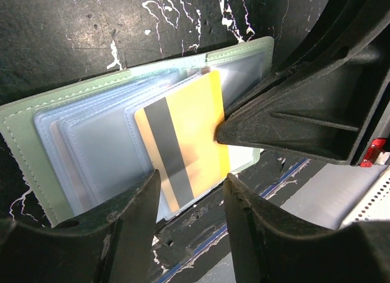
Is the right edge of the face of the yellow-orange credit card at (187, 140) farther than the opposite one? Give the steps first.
Normal (right, down, forward): [0.60, 0.41, -0.69]
Result: Yes.

